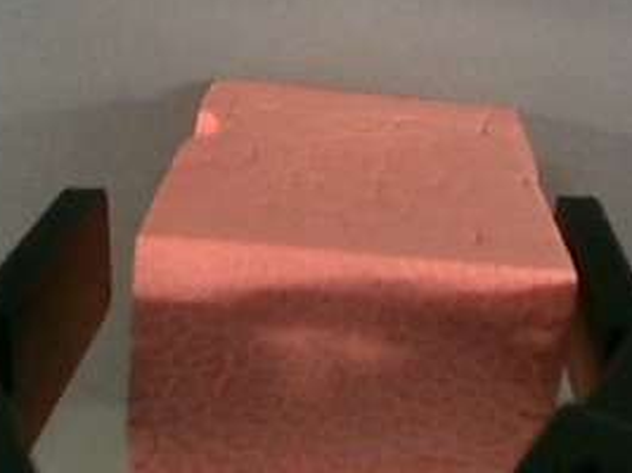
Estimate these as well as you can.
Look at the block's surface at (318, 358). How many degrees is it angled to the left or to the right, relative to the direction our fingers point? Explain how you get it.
Normal (right, down, forward): [-0.05, 0.50, -0.87]
Fingers: [0.07, -0.41, 0.91]
Result: 1 deg to the right

